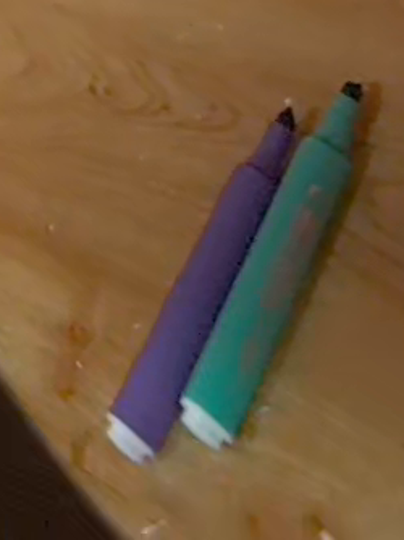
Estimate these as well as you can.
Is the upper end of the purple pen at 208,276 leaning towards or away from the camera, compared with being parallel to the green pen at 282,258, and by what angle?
1 degree towards
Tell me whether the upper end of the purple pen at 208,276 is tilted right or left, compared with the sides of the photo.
right
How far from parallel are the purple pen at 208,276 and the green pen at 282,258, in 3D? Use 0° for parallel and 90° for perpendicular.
1 degree
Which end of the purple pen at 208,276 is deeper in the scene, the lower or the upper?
upper
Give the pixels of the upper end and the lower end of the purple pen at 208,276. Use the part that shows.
289,109 and 123,453
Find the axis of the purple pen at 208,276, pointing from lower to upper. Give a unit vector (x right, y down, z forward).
[0.52, -0.83, 0.19]
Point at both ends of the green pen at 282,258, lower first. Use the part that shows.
201,440 and 359,84
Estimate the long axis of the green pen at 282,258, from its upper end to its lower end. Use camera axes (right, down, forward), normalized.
[-0.51, 0.84, -0.21]
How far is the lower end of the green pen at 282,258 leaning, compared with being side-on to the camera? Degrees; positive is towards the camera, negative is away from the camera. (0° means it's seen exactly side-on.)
14
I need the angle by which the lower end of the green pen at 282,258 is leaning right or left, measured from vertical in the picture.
24 degrees left
